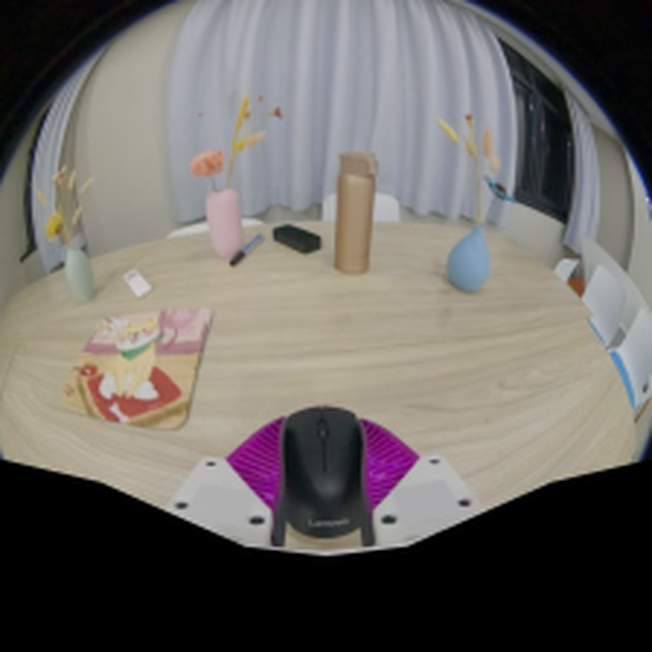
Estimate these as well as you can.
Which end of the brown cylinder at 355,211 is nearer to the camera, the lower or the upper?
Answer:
the upper end
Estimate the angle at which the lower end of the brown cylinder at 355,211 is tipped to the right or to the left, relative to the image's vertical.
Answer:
5 degrees to the left
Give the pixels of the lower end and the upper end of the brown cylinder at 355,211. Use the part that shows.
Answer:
349,272 and 360,152
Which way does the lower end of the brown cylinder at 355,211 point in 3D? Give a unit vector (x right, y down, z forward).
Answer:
(-0.04, 0.76, 0.65)
